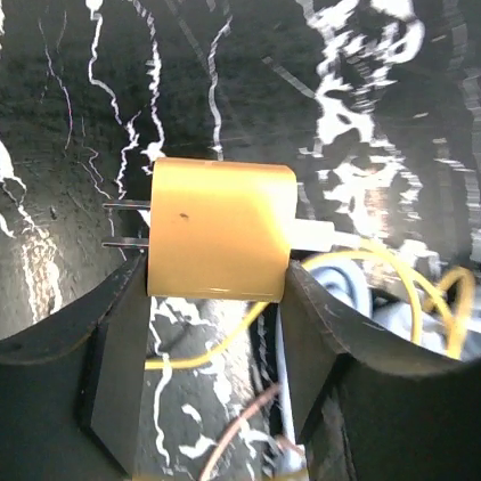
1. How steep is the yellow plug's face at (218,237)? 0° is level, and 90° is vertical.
9°
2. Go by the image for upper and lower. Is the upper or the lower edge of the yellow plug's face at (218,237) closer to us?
upper
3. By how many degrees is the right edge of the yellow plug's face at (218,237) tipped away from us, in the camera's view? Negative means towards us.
4
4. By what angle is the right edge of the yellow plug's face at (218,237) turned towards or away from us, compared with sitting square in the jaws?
away by 5°
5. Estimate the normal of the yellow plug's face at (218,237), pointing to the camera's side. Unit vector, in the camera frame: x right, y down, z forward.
[0.12, 0.31, -0.94]
